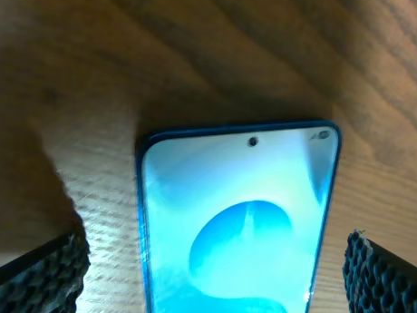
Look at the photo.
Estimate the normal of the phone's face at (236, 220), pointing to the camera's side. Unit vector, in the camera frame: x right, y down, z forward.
[0.30, 0.37, -0.88]

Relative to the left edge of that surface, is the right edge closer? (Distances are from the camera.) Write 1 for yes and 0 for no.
0

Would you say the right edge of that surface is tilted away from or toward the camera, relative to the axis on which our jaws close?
Away from the camera.

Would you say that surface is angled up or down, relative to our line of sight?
Down.

